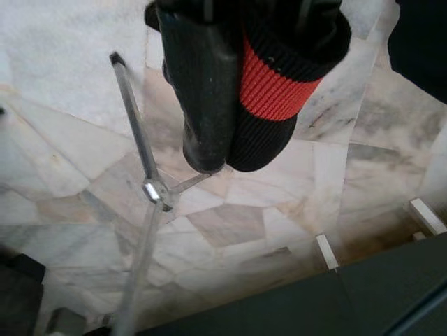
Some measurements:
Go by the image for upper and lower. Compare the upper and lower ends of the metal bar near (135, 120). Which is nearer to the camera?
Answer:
Lower.
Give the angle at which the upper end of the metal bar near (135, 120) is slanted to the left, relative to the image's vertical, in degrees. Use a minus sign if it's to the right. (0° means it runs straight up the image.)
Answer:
17
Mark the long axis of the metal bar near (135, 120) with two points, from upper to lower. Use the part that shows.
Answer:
(114, 52) and (154, 181)
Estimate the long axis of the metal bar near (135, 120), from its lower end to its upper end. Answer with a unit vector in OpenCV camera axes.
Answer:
(-0.36, -0.84, 0.40)
